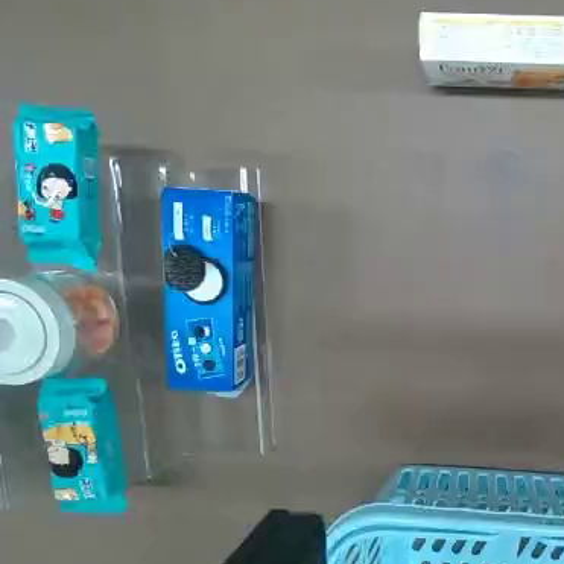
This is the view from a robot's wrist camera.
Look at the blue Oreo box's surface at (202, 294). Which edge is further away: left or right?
left
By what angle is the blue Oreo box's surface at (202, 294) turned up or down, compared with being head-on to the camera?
down by 7°
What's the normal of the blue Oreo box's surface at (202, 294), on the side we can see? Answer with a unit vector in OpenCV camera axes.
x=-0.33, y=0.09, z=-0.94
